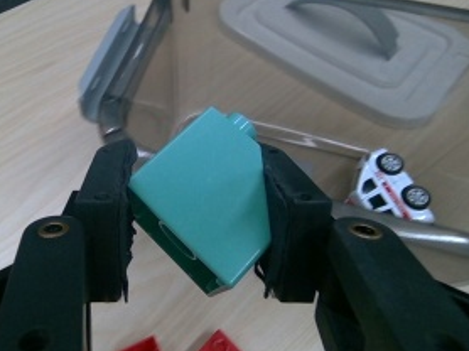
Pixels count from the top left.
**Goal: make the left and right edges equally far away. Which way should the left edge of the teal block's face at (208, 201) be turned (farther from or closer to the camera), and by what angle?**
turn it farther from the camera by 9°

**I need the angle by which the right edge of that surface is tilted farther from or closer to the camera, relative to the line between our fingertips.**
farther by 1°

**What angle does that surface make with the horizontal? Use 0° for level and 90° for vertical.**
6°

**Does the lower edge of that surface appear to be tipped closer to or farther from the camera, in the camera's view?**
closer

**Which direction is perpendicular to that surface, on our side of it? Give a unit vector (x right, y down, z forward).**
(0.20, -0.40, -0.89)

